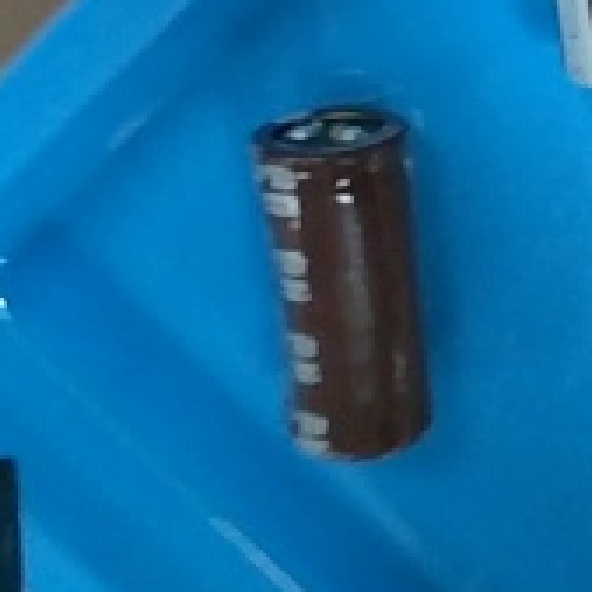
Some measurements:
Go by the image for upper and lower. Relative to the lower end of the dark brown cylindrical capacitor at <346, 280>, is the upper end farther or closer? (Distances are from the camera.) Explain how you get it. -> Ends: upper <326, 109>; lower <367, 457>
Axis, lower to upper (right, down, forward): x=-0.12, y=-0.92, z=-0.38
Result: Closer
